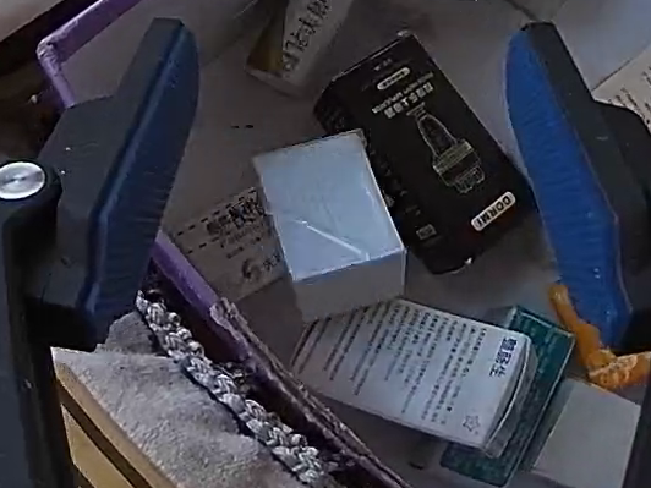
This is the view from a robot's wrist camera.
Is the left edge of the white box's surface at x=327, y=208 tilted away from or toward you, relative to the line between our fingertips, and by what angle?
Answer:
7 degrees away from me.
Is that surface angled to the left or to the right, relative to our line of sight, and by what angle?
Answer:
8 degrees to the left.
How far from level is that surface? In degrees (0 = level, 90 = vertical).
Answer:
22 degrees.
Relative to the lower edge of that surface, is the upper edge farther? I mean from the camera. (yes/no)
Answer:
Yes.
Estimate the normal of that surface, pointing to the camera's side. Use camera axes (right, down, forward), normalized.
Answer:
x=-0.14, y=-0.27, z=-0.95
